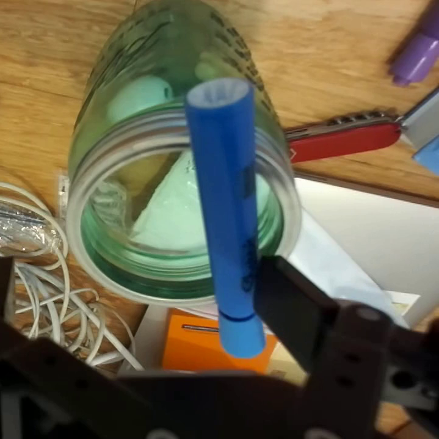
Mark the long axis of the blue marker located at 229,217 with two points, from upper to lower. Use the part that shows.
218,79 and 241,357
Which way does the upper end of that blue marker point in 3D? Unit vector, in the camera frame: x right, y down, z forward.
x=-0.07, y=-0.75, z=-0.66
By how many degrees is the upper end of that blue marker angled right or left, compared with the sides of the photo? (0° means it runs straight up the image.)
5 deg left
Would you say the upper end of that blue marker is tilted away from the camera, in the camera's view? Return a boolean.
false
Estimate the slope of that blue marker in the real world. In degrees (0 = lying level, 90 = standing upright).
6 deg
